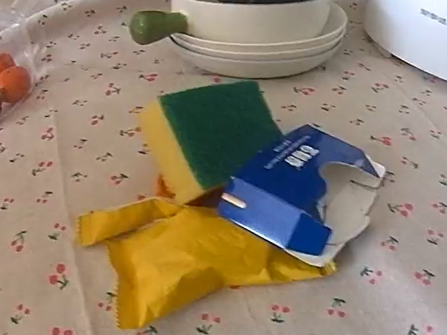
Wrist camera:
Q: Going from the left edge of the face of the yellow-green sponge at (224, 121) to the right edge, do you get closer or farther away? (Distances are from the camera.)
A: Farther away
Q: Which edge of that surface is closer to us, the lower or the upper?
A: The lower edge
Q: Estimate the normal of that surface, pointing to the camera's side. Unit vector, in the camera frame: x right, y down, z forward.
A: [0.62, -0.37, -0.69]
